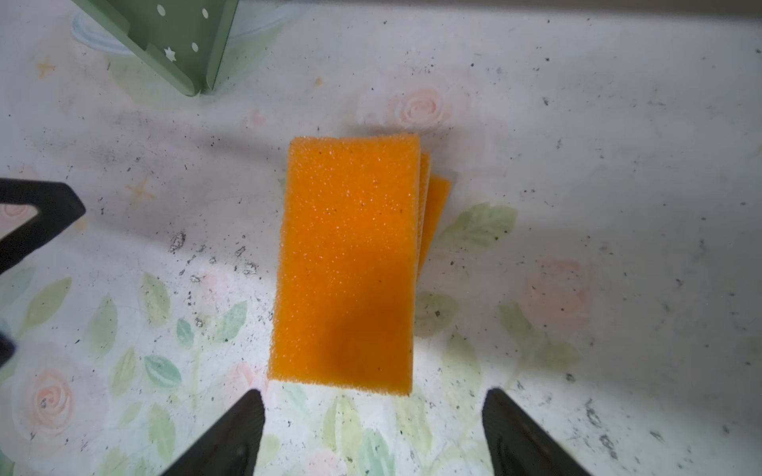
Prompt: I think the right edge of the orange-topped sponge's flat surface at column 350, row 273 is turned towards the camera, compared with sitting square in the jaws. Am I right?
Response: yes

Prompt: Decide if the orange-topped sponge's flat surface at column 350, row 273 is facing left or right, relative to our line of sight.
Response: left

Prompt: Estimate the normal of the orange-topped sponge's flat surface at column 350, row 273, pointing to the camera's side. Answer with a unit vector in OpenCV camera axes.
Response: (-0.13, -0.18, -0.97)

